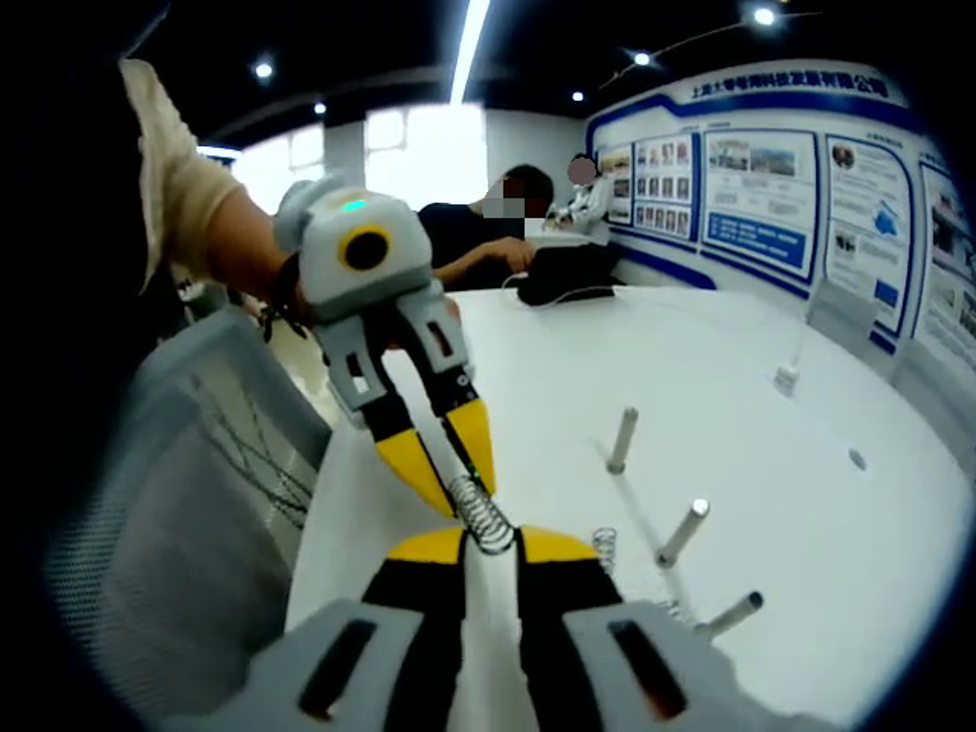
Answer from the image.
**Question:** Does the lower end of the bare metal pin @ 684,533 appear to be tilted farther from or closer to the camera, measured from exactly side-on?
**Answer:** Farther from the camera

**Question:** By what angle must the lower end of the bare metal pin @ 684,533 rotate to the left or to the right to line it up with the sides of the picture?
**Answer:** Turn it 35° to the right

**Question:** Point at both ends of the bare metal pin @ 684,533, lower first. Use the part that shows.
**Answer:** 660,565 and 705,499

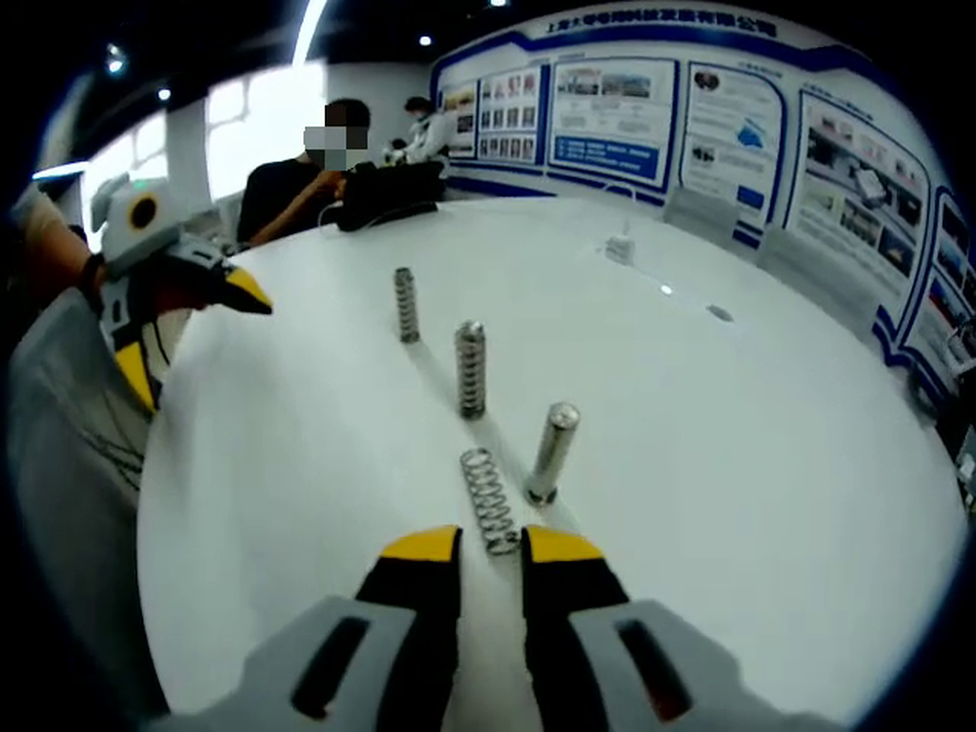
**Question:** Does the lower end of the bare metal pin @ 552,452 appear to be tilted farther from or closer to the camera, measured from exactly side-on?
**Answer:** Farther from the camera

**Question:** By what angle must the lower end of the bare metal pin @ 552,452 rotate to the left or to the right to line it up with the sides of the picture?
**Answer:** Turn it 19° to the right

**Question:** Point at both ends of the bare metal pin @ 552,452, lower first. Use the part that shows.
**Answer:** 535,501 and 569,403

